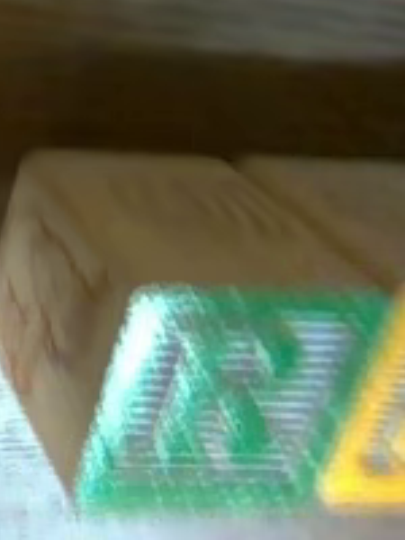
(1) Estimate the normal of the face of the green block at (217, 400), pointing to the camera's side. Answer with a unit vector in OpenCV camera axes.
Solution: (0.42, 0.49, -0.77)
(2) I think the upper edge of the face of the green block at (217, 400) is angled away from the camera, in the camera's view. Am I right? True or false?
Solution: False
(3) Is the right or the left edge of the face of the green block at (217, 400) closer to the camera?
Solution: The left edge
